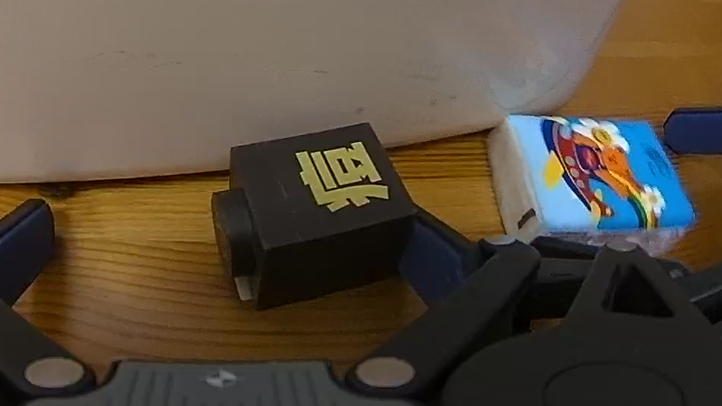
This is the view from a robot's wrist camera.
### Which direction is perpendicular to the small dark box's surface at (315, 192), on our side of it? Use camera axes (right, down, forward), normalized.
(0.13, -0.62, -0.77)

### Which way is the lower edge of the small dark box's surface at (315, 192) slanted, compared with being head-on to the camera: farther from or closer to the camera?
Closer

